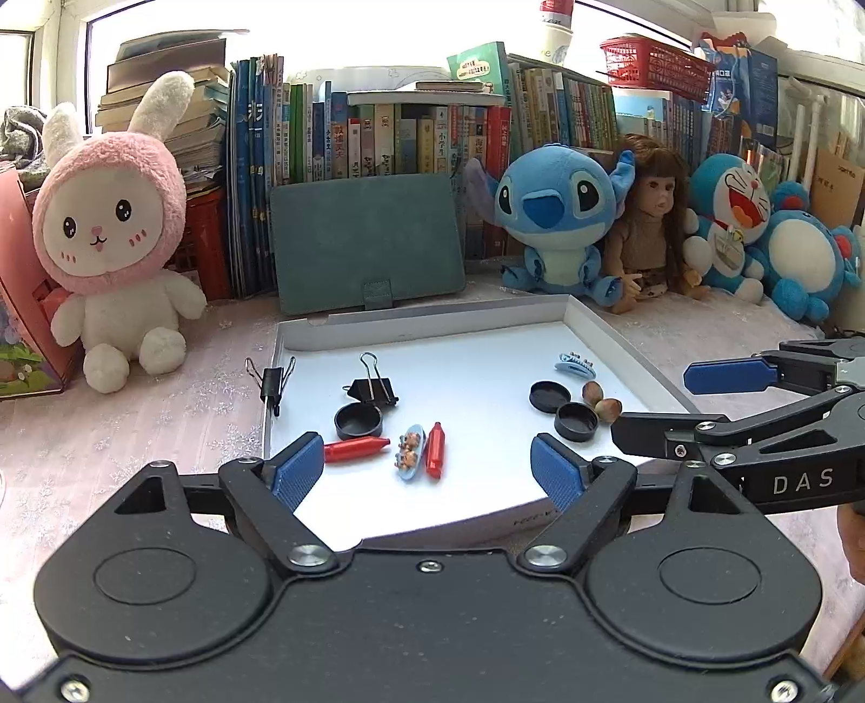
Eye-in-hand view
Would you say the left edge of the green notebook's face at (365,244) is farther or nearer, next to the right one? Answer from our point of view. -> Nearer
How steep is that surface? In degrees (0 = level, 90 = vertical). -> 60°
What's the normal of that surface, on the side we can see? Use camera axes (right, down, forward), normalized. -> [0.30, 0.05, -0.95]
